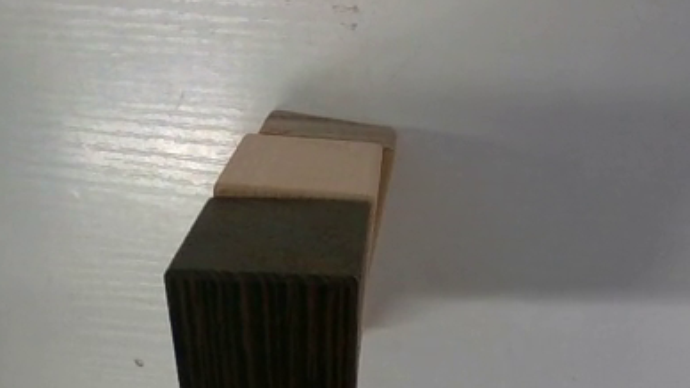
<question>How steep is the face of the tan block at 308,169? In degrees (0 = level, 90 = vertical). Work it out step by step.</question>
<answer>Normal (right, down, forward): [0.08, -0.92, -0.38]
Up: [-0.08, 0.37, -0.93]
Result: 90 degrees</answer>
